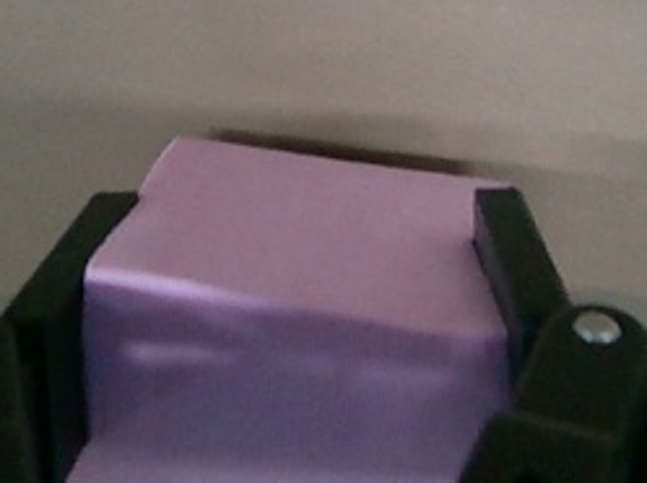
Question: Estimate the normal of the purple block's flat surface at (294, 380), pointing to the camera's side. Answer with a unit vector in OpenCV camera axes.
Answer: [-0.15, 0.43, -0.89]

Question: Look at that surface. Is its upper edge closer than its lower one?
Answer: Yes.

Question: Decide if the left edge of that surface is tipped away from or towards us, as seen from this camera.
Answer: Away from us.

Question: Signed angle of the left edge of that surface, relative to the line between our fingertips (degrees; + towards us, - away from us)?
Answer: -6

